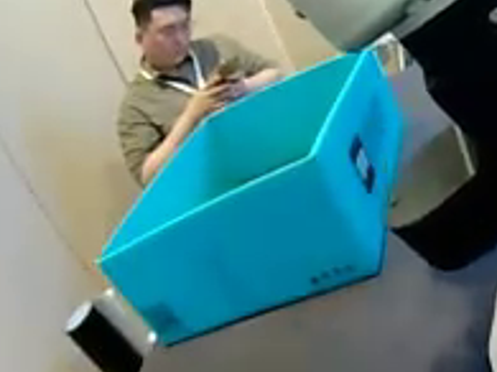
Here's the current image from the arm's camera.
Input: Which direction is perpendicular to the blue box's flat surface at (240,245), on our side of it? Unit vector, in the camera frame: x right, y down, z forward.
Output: x=-0.27, y=0.52, z=-0.81
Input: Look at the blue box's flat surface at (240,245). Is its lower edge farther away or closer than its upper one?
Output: Farther away.
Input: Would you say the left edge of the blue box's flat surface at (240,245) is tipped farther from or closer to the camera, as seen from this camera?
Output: Farther.
